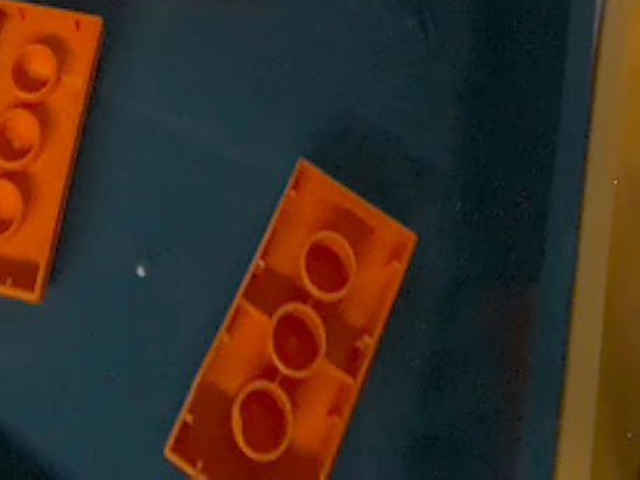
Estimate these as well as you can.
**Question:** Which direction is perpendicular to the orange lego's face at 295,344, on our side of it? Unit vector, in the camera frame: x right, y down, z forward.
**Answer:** x=0.11, y=-0.19, z=-0.98

